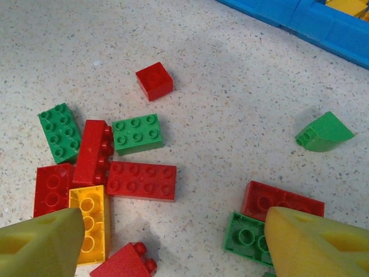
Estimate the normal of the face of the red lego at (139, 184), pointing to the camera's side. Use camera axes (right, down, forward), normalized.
[0.02, -0.38, -0.92]
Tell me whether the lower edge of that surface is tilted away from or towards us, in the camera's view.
towards
